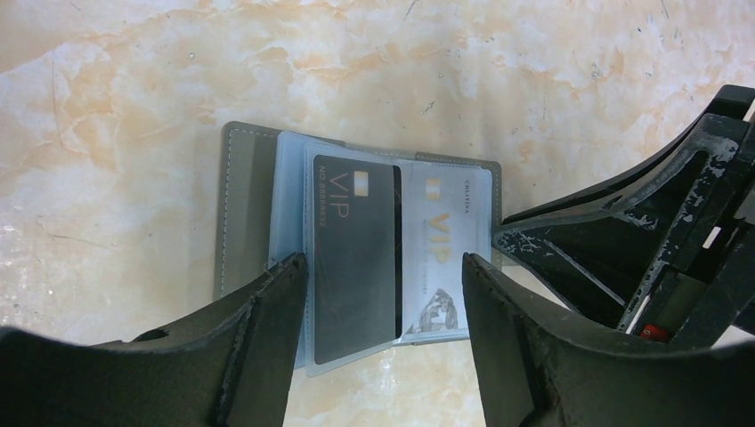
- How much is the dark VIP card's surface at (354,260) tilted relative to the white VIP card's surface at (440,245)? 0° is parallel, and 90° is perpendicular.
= 21 deg
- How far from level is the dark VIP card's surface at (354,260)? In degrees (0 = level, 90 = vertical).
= 21 deg
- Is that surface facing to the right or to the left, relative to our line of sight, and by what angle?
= right by 39 deg
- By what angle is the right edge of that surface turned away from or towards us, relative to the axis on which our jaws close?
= away by 43 deg
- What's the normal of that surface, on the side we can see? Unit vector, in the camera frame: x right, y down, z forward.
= [0.68, 0.00, -0.74]
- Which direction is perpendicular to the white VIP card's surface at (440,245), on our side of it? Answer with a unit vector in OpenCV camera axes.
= [0.36, -0.02, -0.93]
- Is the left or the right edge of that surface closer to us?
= left
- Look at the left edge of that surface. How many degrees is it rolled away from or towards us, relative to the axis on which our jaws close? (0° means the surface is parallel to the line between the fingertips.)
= towards by 22 deg
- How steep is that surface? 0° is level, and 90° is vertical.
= 0 deg
